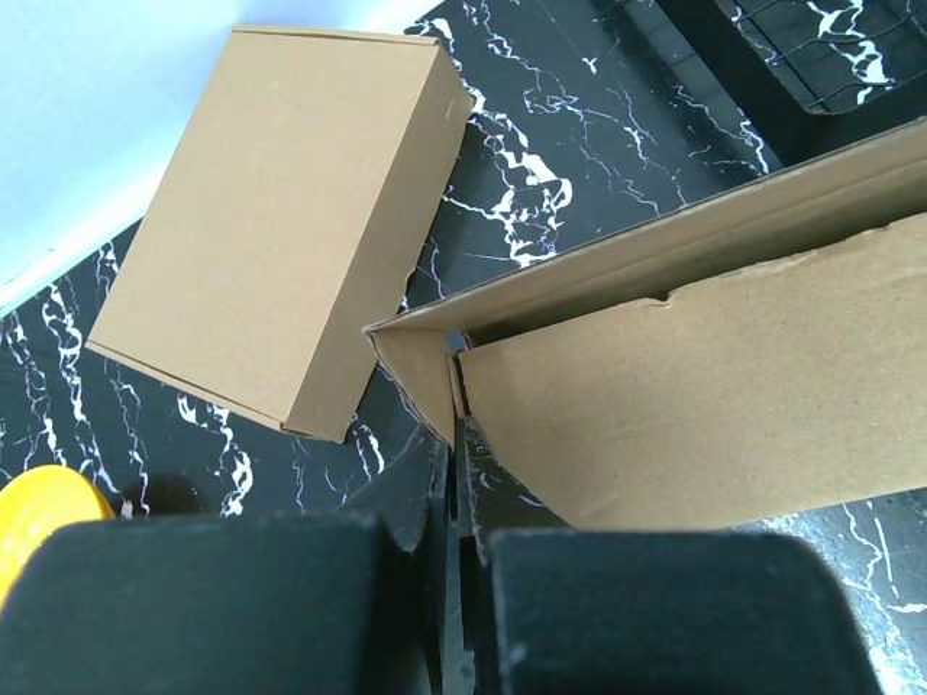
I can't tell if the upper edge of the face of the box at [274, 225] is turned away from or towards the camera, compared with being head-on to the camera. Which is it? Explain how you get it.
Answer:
Normal (right, down, forward): [-0.32, -0.25, -0.92]
Result: Away from the camera
